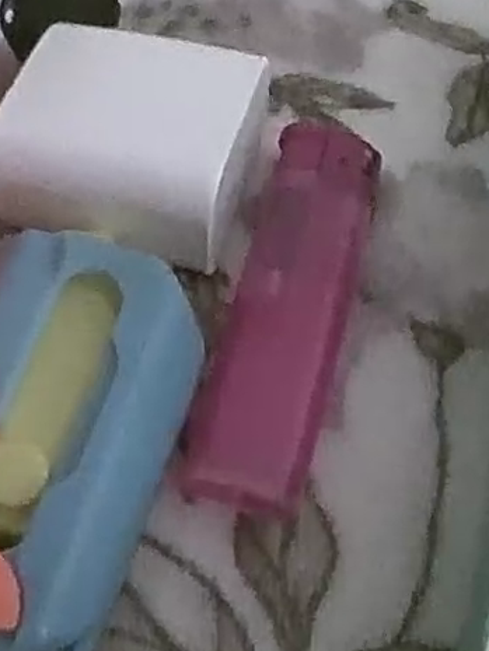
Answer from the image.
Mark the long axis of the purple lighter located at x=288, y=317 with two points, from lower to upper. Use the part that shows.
x=238, y=512 and x=331, y=121
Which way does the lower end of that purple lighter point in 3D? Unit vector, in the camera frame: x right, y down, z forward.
x=-0.23, y=0.83, z=-0.51
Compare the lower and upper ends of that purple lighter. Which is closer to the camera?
lower
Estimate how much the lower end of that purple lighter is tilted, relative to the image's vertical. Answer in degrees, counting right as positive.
-13
